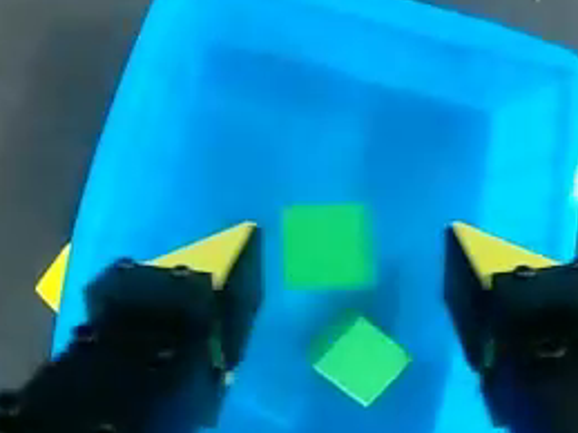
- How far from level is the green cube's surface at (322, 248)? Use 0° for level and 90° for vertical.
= 3 degrees
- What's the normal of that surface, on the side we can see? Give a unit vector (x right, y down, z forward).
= (-0.01, -0.03, -1.00)
